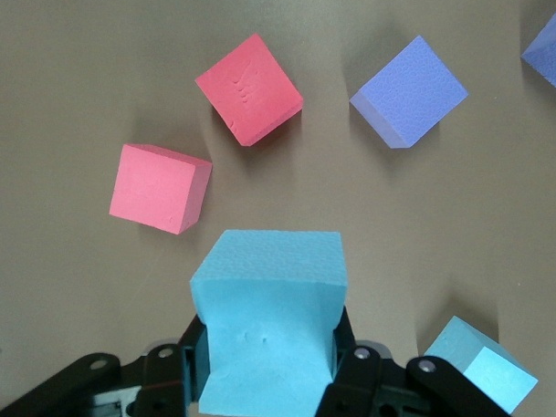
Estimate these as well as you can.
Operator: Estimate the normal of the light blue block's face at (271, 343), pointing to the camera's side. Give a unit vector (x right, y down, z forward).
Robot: x=-0.08, y=0.18, z=-0.98
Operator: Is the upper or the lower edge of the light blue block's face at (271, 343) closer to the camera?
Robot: Upper
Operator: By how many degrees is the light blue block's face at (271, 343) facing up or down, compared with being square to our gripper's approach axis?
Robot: 4° down
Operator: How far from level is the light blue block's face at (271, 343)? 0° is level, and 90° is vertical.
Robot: 2°
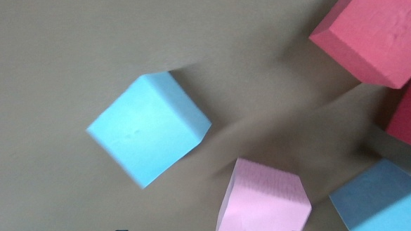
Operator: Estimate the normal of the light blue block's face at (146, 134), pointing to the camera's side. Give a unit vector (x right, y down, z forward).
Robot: x=-0.14, y=0.19, z=-0.97
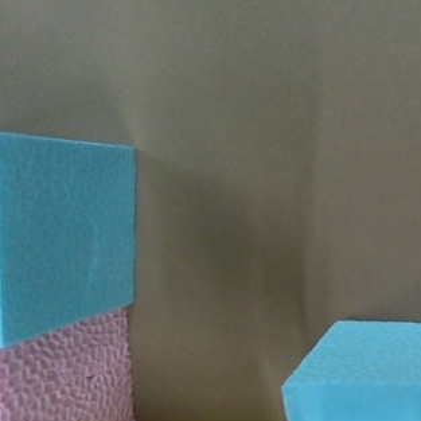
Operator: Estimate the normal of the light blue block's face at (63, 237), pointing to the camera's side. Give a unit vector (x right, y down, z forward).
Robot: x=0.91, y=0.06, z=-0.42
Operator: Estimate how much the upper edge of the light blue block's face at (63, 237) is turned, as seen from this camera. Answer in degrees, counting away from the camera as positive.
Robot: -7
